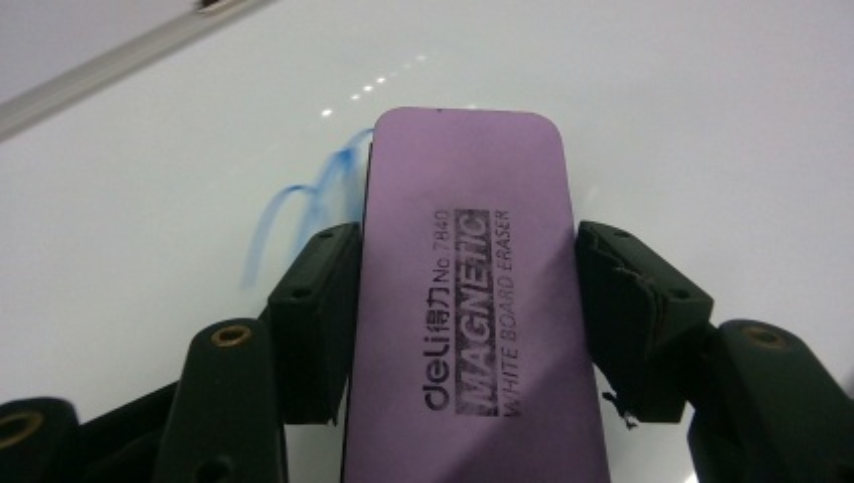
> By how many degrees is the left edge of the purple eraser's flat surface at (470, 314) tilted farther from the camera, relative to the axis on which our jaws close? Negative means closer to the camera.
-2
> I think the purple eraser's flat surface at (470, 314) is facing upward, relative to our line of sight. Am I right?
Yes.
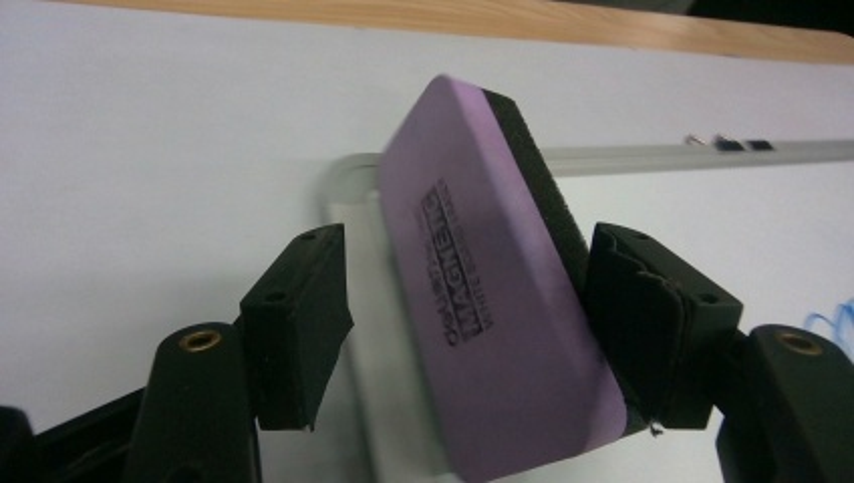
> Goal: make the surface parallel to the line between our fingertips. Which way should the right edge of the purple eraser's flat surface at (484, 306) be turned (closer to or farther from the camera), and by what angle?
Turn it 52° farther from the camera.
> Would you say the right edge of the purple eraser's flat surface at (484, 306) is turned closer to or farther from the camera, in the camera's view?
Closer to the camera.
